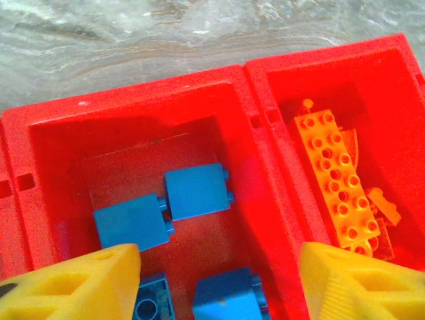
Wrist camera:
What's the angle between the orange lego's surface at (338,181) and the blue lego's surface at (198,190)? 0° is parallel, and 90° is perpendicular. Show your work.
Normal (right, down, forward): (0.12, -0.25, -0.96)
Other normal: (0.19, -0.19, -0.96)
Result: 5 degrees

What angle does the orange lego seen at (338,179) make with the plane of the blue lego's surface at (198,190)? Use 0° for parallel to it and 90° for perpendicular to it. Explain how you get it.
Ends: lower (367,255); upper (311,110)
Axis, upper to lower (right, down, forward): (0.26, 0.94, -0.22)
Other normal: (0.19, -0.19, -0.96)
Result: 5 degrees

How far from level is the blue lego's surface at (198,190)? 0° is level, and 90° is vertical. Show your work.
Normal (right, down, forward): (0.19, -0.19, -0.96)
Up: (0.18, -0.22, -0.96)
Result: 2 degrees

